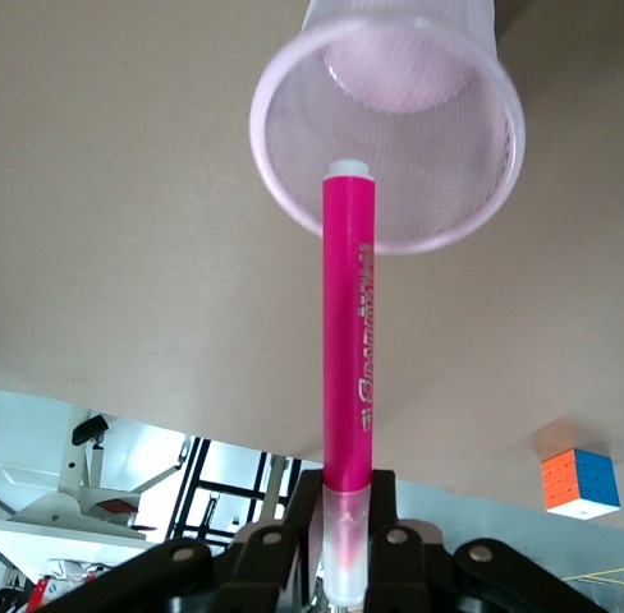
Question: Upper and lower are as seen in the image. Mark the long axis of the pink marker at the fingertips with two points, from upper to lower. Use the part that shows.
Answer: (348, 160) and (346, 605)

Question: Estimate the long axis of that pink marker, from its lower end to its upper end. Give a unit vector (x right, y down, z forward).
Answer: x=0.00, y=-1.00, z=-0.09

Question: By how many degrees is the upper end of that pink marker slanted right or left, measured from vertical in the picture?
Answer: 0 degrees

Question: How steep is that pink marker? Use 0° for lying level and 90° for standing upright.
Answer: 48 degrees

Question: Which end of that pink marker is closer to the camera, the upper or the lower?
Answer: Upper

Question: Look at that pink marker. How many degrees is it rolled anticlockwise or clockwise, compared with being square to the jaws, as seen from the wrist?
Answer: 2 degrees clockwise

